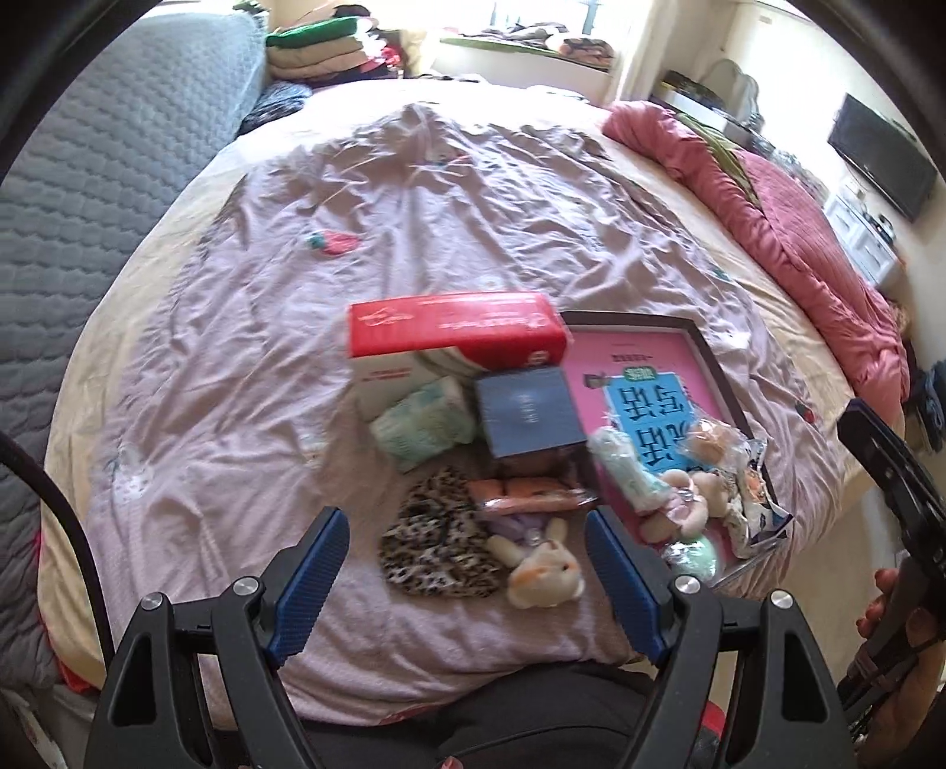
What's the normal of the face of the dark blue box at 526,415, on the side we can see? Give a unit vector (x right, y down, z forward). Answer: (0.05, -0.57, -0.82)
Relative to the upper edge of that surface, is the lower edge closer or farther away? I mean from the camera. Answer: Closer.
